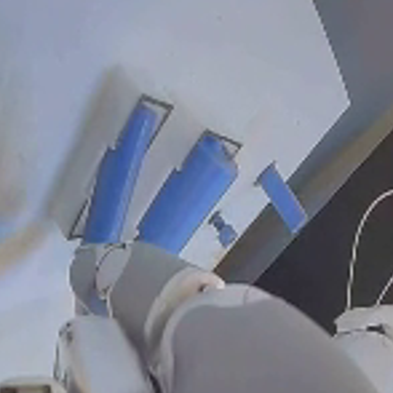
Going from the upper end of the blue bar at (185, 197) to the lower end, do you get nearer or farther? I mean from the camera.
farther
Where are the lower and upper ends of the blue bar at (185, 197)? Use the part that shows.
(146, 246) and (226, 149)
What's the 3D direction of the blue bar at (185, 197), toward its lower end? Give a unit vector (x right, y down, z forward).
(-0.70, 0.66, 0.25)
